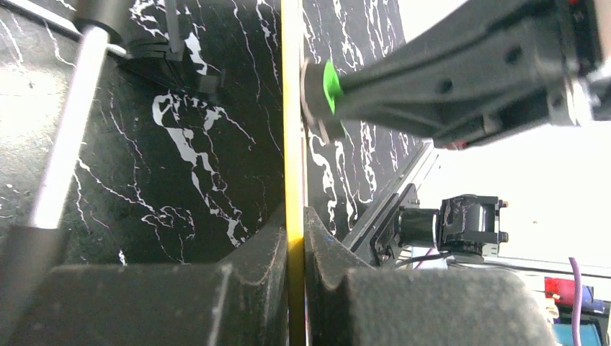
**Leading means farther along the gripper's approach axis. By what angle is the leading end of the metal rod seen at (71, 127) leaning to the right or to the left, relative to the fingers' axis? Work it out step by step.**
Ends: upper (99, 28); lower (43, 228)
Axis, lower to upper (right, down, forward): x=0.10, y=-0.97, z=0.23
Fingers: x=-0.01, y=-0.76, z=0.65
Result: right by 6°

